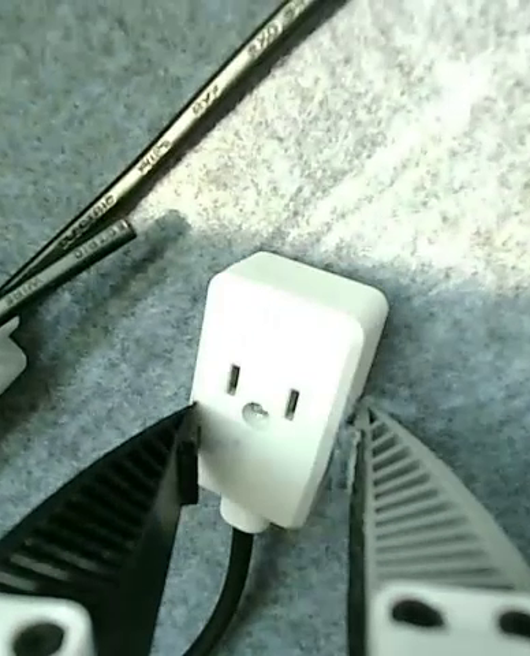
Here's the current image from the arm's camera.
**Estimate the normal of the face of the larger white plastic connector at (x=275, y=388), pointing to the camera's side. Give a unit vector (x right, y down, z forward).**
(-0.31, 0.36, -0.88)

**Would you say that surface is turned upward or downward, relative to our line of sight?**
down

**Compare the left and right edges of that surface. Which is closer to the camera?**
right

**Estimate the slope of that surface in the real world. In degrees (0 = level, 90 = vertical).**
8 deg

